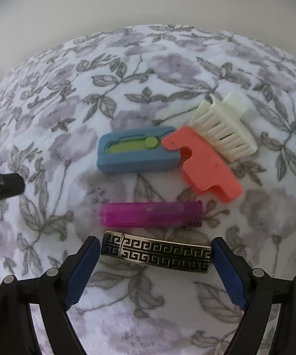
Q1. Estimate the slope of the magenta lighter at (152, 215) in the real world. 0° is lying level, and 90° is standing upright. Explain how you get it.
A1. Ends: left (99, 215); right (204, 213)
Axis, right to left (right, down, forward): x=-0.98, y=0.05, z=0.17
Up: x=-0.17, y=-0.32, z=-0.93
Result: 0 degrees

